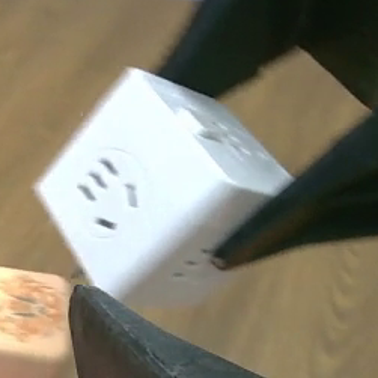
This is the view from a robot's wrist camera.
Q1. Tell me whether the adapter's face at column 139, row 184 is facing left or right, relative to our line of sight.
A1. left

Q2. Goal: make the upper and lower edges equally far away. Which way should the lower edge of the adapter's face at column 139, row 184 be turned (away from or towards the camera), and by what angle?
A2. turn it away from the camera by 9°

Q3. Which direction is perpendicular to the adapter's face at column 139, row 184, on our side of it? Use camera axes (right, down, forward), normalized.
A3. x=-0.53, y=-0.12, z=-0.84

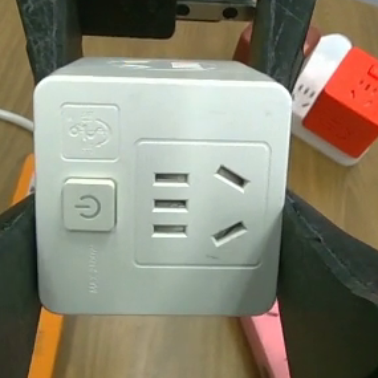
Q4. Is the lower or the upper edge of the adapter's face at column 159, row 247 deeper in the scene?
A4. lower

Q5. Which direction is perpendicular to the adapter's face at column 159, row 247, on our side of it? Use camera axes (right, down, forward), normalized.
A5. x=0.06, y=0.26, z=-0.96

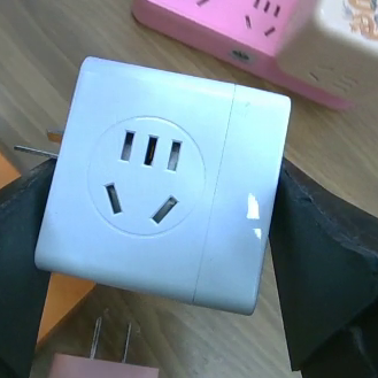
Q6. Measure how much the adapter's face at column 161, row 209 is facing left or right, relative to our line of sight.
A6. left by 4°

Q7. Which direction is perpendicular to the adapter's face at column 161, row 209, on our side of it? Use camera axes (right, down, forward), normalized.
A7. x=-0.01, y=-0.03, z=-1.00

